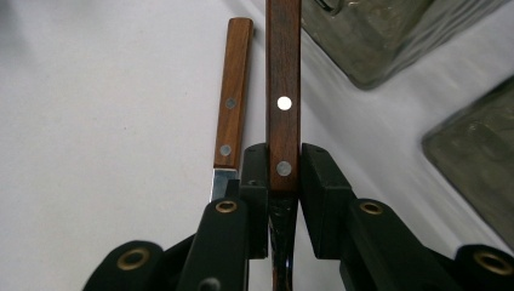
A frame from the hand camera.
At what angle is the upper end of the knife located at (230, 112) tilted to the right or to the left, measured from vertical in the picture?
right by 6°
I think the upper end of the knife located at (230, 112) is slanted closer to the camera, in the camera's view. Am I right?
no
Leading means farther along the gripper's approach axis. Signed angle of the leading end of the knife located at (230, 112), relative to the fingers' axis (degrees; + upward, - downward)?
57
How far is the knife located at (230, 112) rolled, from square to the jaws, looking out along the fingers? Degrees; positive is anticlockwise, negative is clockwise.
-5
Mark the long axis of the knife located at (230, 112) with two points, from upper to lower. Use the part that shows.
(241, 17) and (221, 201)
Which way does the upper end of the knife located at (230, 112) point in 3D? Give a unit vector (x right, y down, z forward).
[0.07, -0.96, 0.26]
